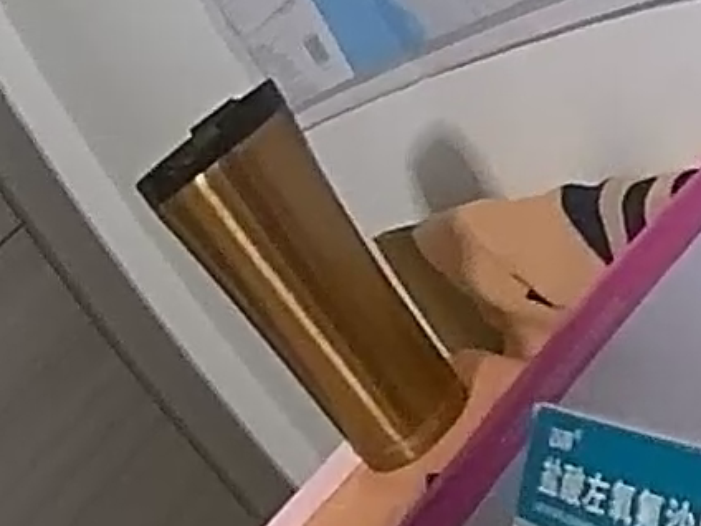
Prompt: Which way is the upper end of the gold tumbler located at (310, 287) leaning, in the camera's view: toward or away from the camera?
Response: Toward.

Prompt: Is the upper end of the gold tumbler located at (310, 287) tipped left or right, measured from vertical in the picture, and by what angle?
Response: 37 deg left.

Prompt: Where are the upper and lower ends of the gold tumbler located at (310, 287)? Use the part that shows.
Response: (193, 127) and (434, 444)

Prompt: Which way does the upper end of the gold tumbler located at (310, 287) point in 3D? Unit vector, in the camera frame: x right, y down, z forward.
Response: (-0.59, -0.76, -0.26)

